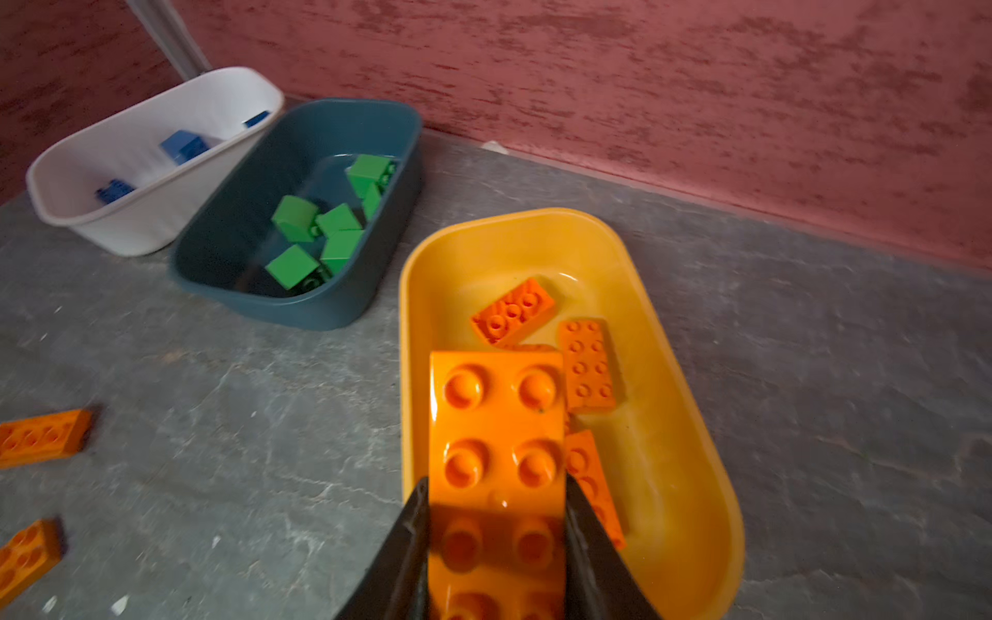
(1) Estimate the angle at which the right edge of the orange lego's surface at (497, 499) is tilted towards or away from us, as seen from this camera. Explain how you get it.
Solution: Normal (right, down, forward): x=0.04, y=-0.08, z=-1.00
Result: 3 degrees away from us
